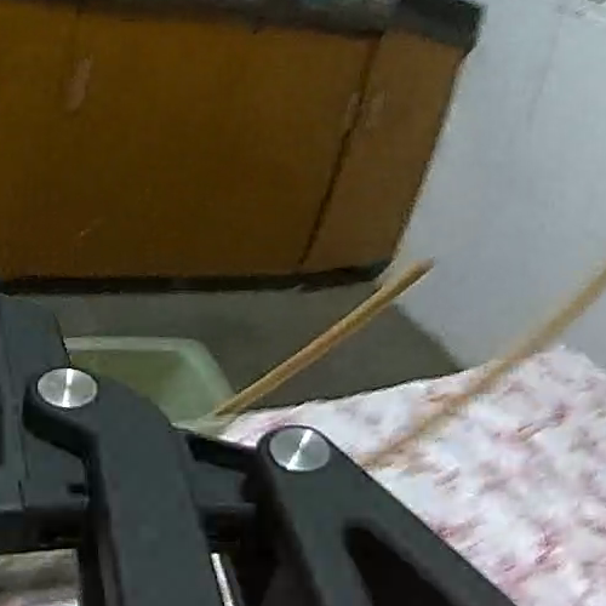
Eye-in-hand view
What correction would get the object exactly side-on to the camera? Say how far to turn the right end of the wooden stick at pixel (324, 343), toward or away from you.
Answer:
turn it away from me by 33°
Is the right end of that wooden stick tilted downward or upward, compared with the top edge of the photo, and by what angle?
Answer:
upward by 36°
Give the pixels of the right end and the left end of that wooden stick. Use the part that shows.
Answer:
(430, 258) and (211, 420)
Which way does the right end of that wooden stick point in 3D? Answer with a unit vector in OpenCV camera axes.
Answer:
(0.68, -0.52, -0.52)
